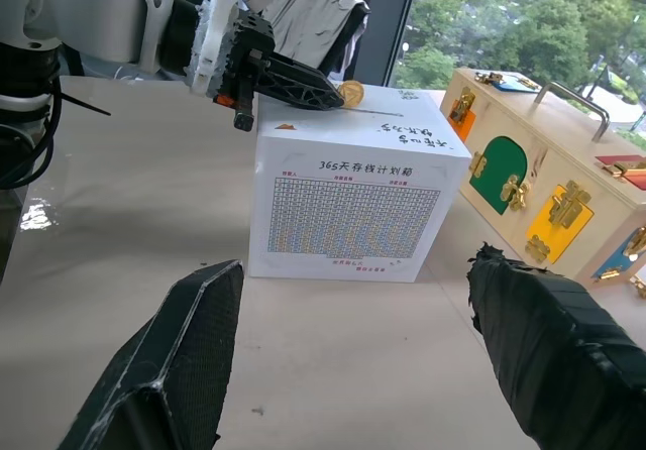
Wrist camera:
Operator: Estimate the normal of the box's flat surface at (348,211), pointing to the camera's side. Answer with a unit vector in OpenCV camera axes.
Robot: x=0.12, y=0.59, z=-0.80
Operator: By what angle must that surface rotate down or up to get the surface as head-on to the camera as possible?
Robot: Turn it up by 35°
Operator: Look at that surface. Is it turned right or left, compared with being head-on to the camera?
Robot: Right
